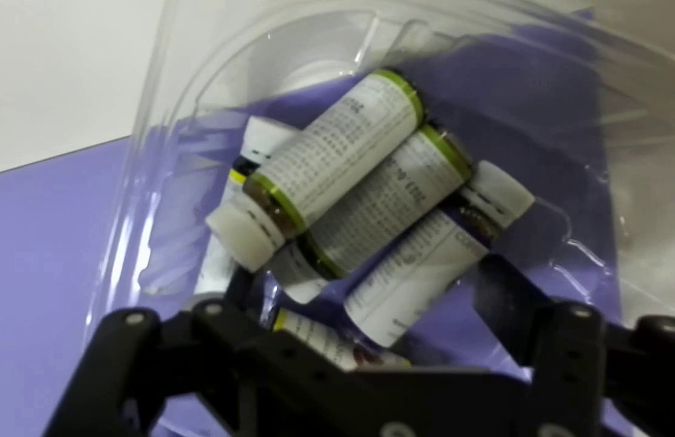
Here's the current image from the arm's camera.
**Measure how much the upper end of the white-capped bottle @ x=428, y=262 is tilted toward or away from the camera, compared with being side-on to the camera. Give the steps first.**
Ends: upper x=512, y=177; lower x=350, y=341
Axis, lower to upper (right, down, forward): [0.67, -0.74, -0.09]
Result: Toward the camera by 2 degrees

